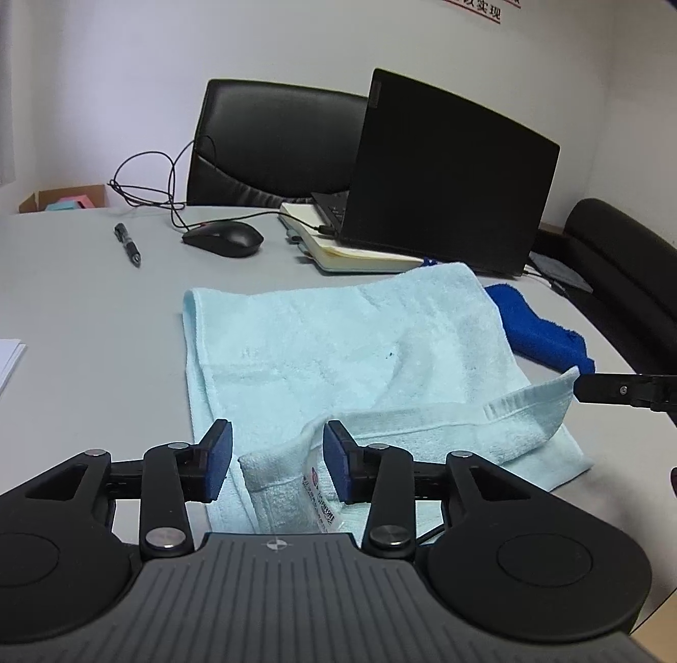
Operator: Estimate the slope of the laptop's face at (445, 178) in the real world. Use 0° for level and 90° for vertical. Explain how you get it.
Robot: Normal (right, down, forward): x=0.23, y=0.55, z=-0.80
Up: x=0.18, y=-0.81, z=-0.56
Result: 87°
